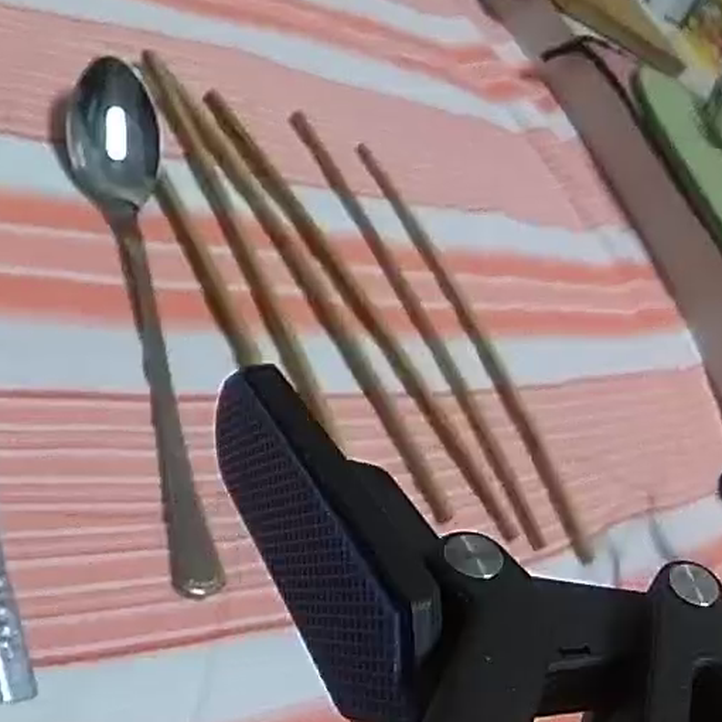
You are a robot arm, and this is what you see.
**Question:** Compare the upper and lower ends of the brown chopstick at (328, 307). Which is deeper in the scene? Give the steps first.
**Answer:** Ends: upper (201, 97); lower (440, 523)
Axis, lower to upper (right, down, forward): (-0.50, -0.85, 0.20)
Result: The upper end

